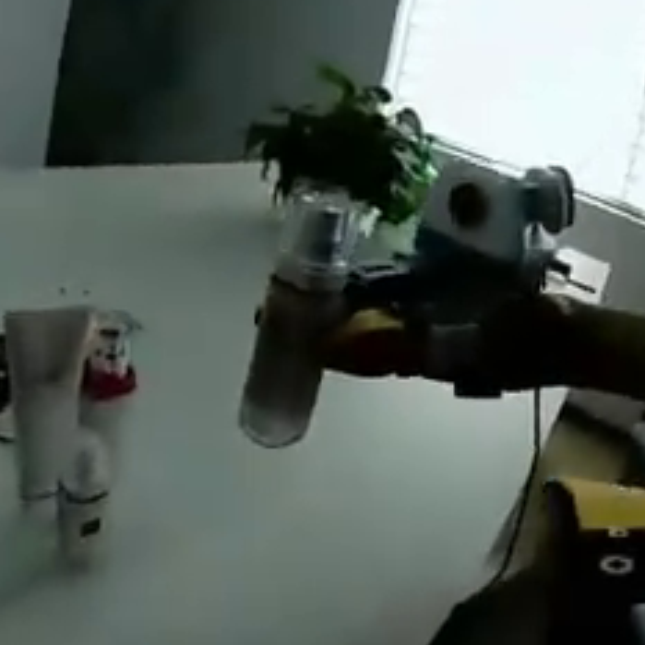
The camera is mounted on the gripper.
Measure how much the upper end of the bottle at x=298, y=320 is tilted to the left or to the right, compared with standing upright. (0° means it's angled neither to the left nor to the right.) left by 2 degrees
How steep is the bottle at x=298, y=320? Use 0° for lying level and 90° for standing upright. 83 degrees
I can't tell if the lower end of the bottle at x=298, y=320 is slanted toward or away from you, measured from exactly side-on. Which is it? away
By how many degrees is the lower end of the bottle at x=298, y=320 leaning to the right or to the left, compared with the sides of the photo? left by 14 degrees
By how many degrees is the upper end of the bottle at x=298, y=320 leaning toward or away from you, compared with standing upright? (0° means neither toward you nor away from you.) away by 6 degrees
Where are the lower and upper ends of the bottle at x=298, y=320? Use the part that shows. x=266, y=446 and x=327, y=193
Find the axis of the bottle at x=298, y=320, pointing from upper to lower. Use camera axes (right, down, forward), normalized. (-0.23, 0.92, 0.31)
